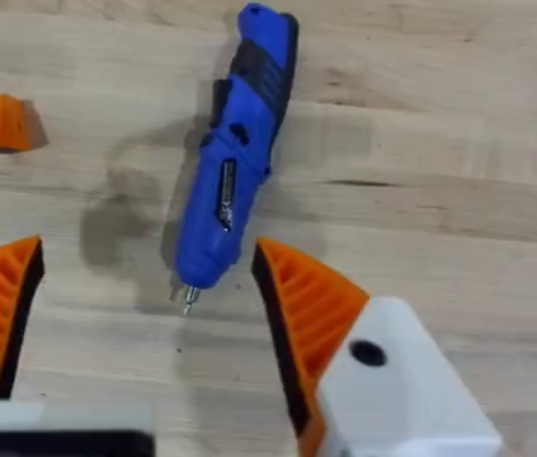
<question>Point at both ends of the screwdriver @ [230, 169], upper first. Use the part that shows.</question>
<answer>[281, 9] and [183, 313]</answer>
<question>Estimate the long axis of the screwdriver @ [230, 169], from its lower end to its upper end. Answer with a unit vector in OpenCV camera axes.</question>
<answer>(0.31, -0.95, -0.01)</answer>
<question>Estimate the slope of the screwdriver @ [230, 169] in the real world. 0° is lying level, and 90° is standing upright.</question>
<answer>3°</answer>
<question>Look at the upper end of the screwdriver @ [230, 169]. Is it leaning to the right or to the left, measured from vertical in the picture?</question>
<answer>to the right</answer>
